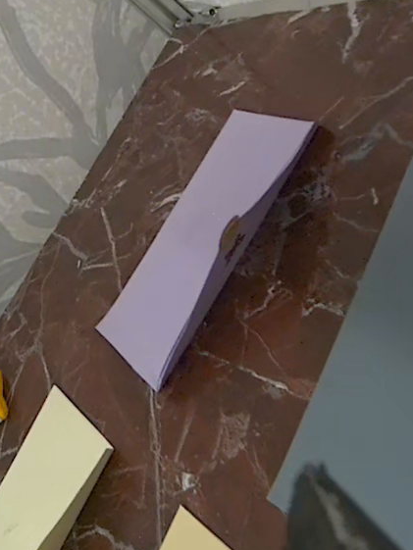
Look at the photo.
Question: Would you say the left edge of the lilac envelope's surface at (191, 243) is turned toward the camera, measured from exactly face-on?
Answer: No.

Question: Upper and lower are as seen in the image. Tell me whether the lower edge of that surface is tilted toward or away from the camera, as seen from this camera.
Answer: Toward.

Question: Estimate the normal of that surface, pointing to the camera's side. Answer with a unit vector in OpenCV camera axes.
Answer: x=-0.67, y=-0.48, z=-0.57

